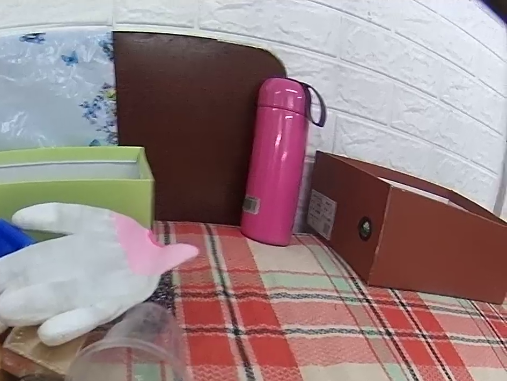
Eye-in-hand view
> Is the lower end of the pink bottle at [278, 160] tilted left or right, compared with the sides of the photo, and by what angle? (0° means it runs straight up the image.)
Left by 8°.
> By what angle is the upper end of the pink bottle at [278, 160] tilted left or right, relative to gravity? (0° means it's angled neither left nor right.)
Right by 1°.
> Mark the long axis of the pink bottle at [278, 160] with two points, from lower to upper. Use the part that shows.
[263, 242] and [287, 78]
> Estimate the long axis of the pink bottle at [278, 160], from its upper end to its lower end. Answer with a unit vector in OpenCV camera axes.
(-0.20, 0.98, 0.01)
